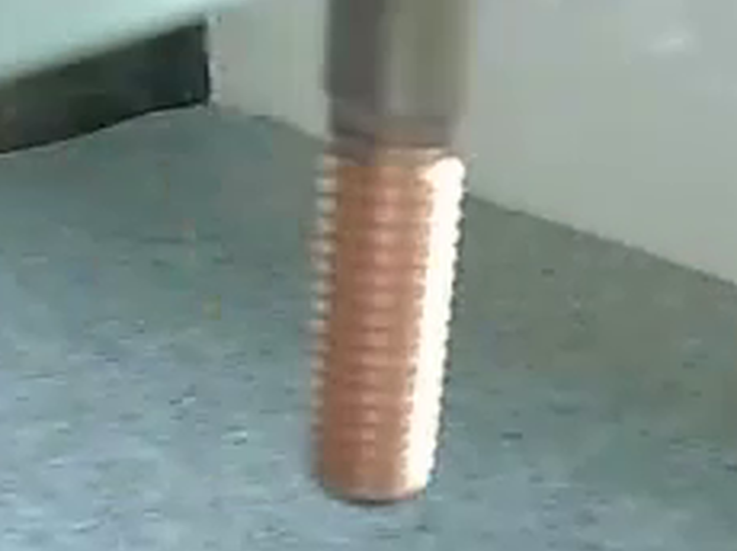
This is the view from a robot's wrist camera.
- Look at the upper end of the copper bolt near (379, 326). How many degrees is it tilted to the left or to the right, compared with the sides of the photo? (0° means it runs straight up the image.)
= 4 deg to the right
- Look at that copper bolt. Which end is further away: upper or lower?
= the lower end
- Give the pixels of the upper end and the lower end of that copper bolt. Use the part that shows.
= (393, 142) and (367, 502)
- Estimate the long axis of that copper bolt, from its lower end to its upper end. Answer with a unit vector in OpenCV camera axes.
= (0.08, -0.96, -0.26)
